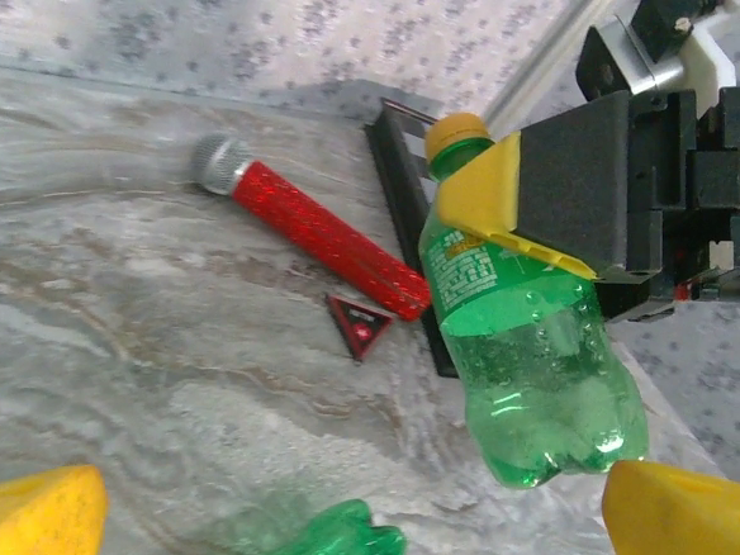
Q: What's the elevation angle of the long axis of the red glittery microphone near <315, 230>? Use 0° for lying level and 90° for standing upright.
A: 3 degrees
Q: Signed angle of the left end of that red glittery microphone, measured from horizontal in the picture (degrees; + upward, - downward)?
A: 36
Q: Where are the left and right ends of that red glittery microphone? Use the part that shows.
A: <198, 146> and <425, 309>
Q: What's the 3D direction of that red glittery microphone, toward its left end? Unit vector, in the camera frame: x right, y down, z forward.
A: (-0.80, -0.58, -0.15)
